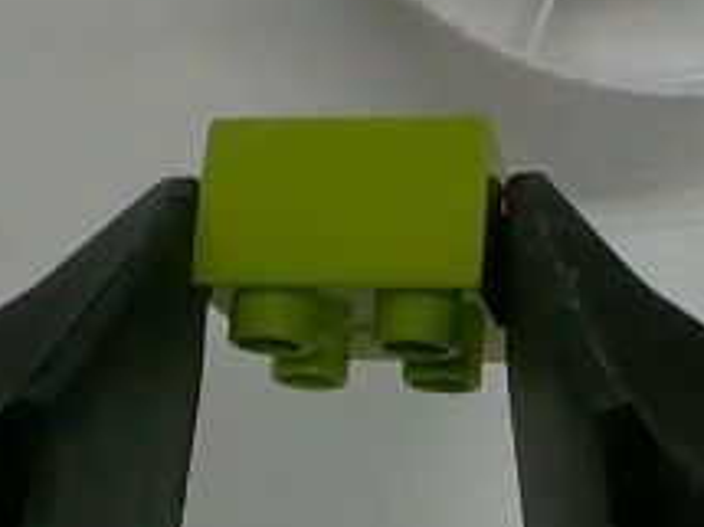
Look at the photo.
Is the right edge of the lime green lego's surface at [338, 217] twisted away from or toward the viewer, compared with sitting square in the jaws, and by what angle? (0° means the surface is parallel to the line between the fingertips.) 5° toward
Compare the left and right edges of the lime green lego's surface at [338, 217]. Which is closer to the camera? right
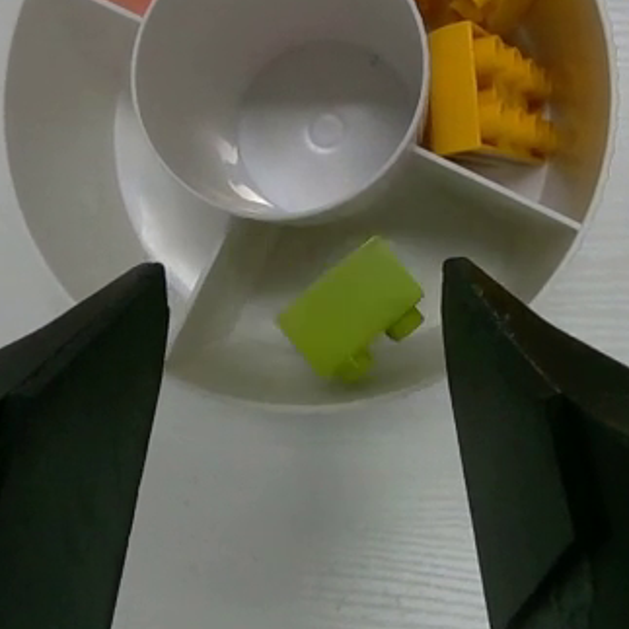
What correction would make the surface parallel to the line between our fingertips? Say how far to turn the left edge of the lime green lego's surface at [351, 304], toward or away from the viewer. turn it 5° toward the viewer
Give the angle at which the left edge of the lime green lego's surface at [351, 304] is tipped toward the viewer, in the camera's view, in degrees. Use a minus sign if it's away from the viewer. -4
